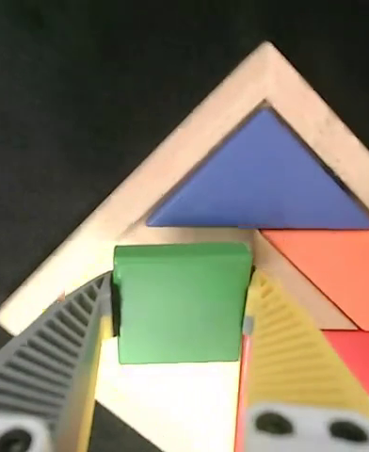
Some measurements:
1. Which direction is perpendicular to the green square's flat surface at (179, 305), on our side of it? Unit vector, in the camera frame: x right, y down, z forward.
x=0.06, y=0.45, z=-0.89
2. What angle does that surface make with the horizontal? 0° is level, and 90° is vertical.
6 deg
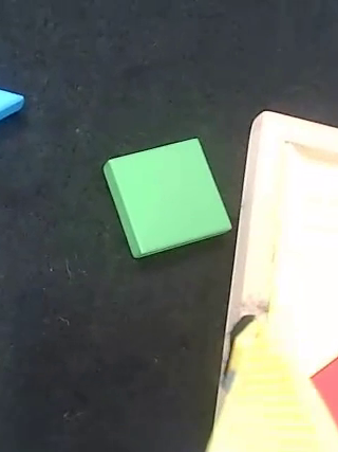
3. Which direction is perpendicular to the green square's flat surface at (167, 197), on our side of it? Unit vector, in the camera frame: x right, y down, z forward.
x=0.39, y=-0.25, z=-0.89
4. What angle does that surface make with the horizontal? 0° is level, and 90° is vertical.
1 deg
